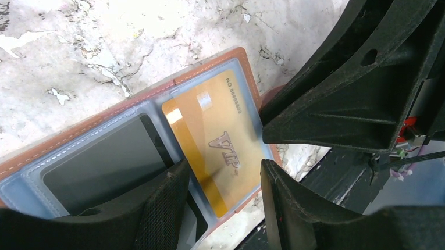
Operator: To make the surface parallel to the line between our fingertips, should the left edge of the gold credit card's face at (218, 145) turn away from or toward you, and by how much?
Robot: turn it 35 degrees away from me
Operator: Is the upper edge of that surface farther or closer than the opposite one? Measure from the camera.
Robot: closer
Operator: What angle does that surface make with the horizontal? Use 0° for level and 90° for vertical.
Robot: 3 degrees
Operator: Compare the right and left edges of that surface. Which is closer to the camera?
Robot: the left edge
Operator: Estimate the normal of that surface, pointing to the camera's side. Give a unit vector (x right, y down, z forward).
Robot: [0.54, 0.08, -0.84]
